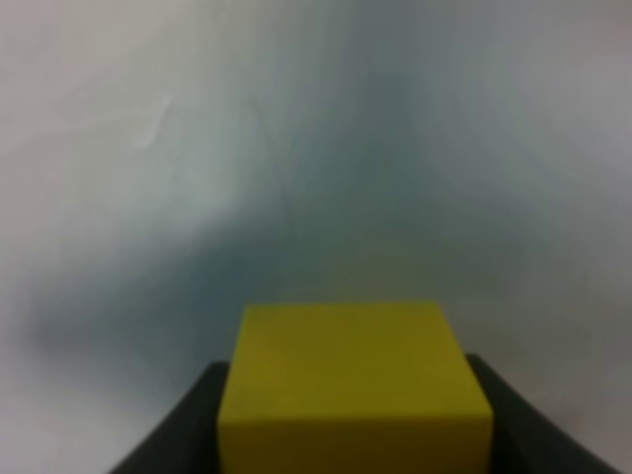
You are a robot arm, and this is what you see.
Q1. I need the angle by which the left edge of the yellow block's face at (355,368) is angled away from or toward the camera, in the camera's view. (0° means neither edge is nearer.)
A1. Toward the camera by 2 degrees

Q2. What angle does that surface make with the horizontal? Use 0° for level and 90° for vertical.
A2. 79 degrees

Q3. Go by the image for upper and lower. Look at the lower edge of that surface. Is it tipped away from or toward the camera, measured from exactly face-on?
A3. Toward the camera

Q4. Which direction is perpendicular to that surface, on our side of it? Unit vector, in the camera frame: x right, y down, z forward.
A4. [-0.01, -0.93, -0.37]

